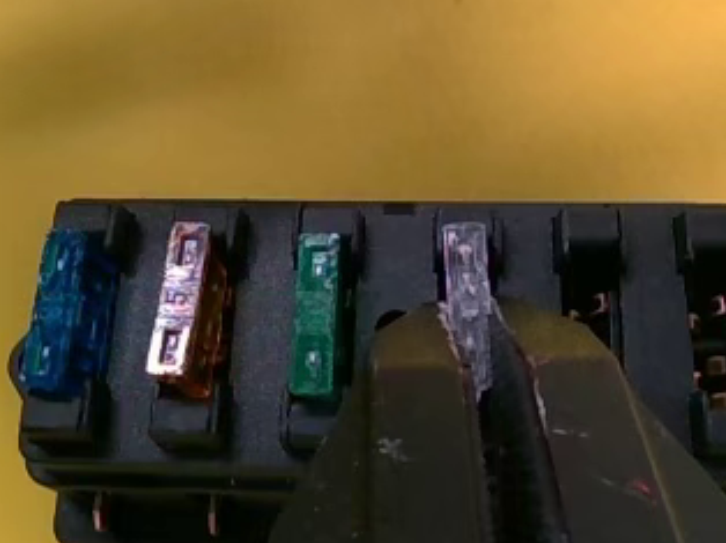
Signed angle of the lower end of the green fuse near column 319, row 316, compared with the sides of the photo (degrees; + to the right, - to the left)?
-3

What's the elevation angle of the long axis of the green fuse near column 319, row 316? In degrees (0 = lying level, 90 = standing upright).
3 degrees.

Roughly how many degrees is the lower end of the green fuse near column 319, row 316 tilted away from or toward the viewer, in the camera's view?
20 degrees toward the viewer.

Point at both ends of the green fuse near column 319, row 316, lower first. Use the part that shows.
column 315, row 399 and column 324, row 233

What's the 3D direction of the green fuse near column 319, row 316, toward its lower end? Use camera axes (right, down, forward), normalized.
[-0.03, 0.92, -0.39]

